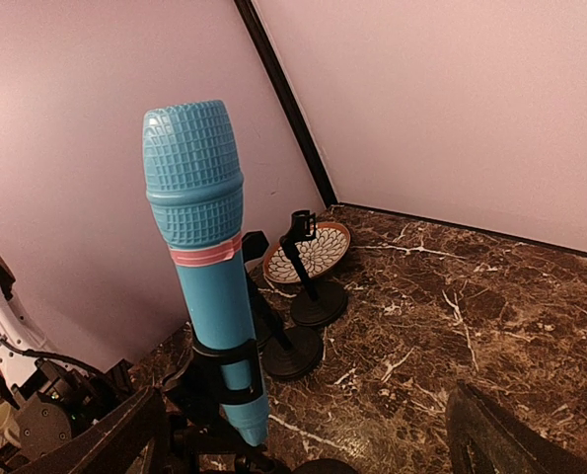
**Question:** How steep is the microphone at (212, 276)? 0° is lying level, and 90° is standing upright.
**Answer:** 70 degrees

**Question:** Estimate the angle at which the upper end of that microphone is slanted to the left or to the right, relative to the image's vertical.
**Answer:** To the left by 12 degrees

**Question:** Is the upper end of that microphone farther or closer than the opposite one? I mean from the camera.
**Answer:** Closer

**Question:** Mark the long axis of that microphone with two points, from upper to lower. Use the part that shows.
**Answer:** (183, 104) and (258, 445)

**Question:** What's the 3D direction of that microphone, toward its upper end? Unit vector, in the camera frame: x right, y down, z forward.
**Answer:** x=-0.06, y=-0.90, z=-0.44

